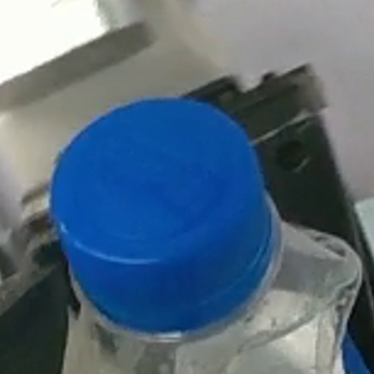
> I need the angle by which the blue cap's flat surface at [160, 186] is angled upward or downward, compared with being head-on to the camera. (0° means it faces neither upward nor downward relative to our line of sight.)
Upward by 37°
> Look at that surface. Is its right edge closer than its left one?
Yes
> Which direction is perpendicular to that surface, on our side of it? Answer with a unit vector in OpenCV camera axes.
x=-0.24, y=-0.58, z=-0.78
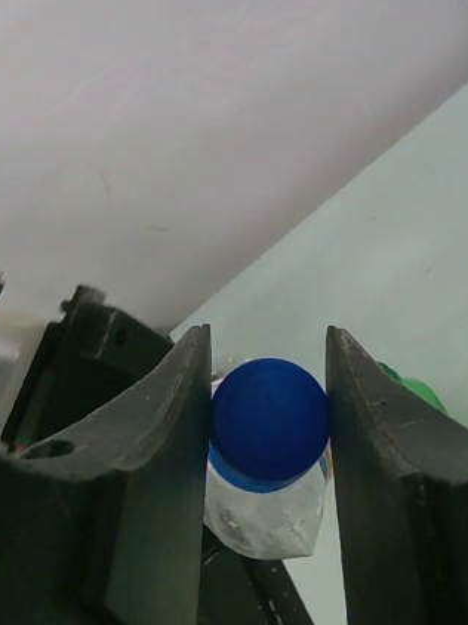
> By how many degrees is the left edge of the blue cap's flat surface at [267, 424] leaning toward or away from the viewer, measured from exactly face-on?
Toward the viewer by 6°
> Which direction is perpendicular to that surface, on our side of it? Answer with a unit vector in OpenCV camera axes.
x=0.06, y=-0.37, z=-0.93
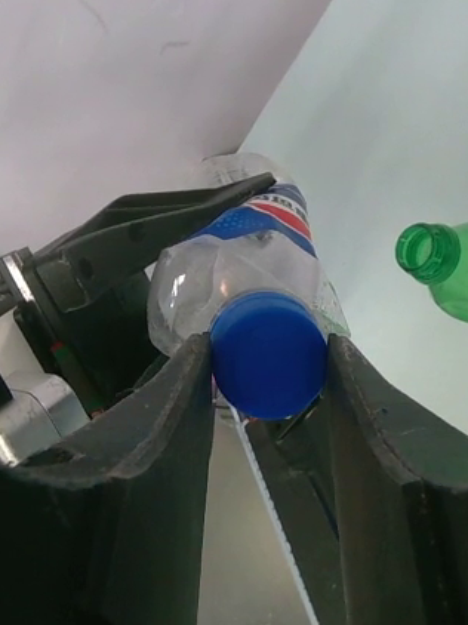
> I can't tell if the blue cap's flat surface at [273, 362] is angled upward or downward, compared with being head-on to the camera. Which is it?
Downward
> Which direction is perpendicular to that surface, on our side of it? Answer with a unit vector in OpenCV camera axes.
x=0.01, y=0.25, z=-0.97
